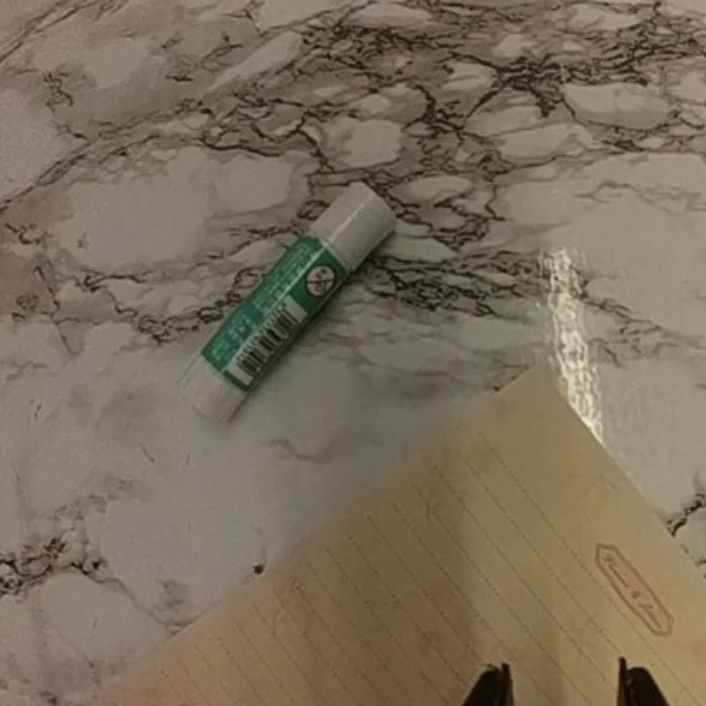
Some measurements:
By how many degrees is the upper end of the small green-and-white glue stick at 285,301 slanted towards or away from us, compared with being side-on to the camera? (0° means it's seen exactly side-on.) 0 degrees
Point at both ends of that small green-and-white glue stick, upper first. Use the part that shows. 380,198 and 197,410
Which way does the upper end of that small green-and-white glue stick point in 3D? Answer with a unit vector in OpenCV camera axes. x=0.66, y=-0.75, z=0.02
